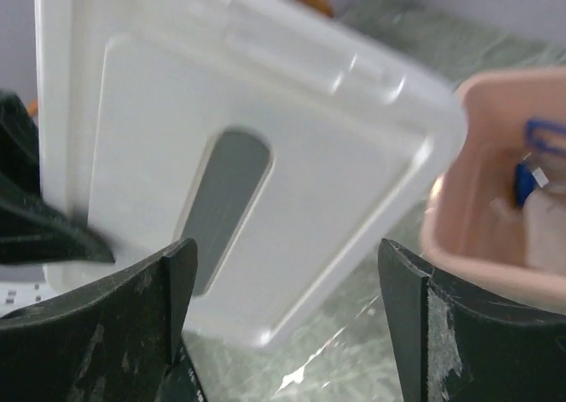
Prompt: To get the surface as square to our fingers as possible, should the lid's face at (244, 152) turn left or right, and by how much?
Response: turn it right by 2 degrees

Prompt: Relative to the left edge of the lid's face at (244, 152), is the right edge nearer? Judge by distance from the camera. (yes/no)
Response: yes

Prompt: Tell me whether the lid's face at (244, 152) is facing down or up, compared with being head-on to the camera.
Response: down

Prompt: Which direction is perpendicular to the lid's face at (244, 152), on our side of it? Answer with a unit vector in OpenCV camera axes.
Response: x=-0.08, y=0.65, z=-0.76

